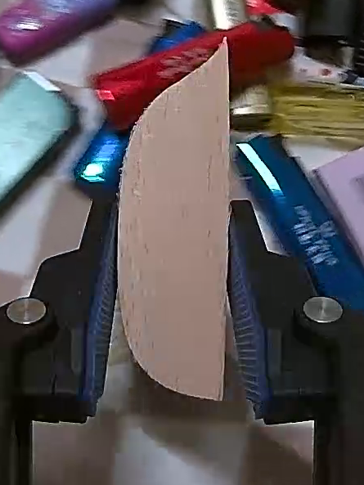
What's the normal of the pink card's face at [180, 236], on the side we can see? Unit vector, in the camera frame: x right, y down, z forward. [-0.07, -0.29, -0.95]
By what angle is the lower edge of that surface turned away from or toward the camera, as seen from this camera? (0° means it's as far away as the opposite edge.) toward by 18 deg
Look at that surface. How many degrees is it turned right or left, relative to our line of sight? left by 4 deg
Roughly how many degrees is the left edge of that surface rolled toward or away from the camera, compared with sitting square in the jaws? away by 5 deg
